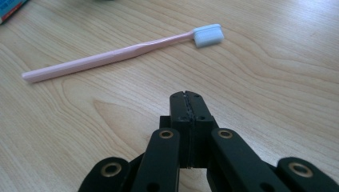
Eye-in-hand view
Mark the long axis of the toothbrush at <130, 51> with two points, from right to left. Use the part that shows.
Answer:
<222, 28> and <23, 79>
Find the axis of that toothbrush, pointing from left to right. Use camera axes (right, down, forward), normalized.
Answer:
(0.96, -0.26, 0.04)
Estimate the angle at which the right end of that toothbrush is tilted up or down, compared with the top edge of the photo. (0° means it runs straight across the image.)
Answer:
Up by 15 degrees
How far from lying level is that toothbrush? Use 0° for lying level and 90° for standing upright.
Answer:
1 degree
